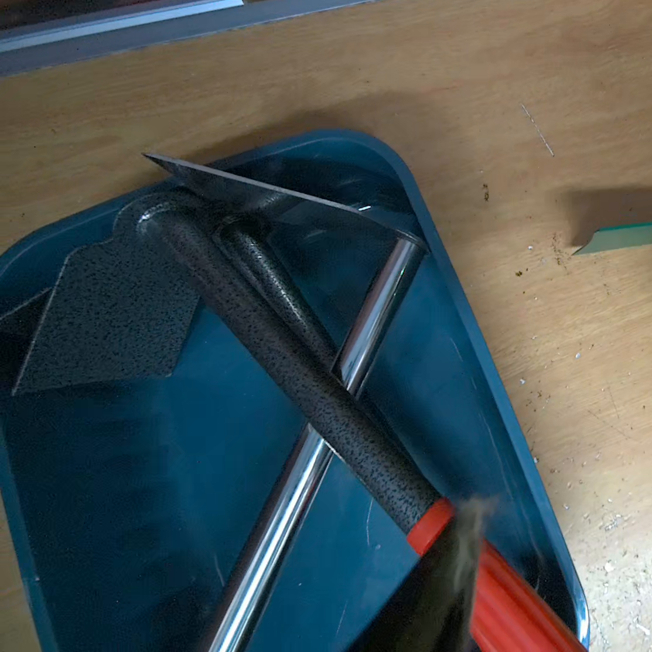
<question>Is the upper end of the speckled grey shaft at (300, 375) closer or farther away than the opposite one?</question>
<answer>farther away</answer>
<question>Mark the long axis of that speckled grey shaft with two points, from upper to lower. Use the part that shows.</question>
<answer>(145, 198) and (422, 515)</answer>
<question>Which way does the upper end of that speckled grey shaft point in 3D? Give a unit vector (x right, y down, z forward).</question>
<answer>[-0.56, -0.67, 0.49]</answer>
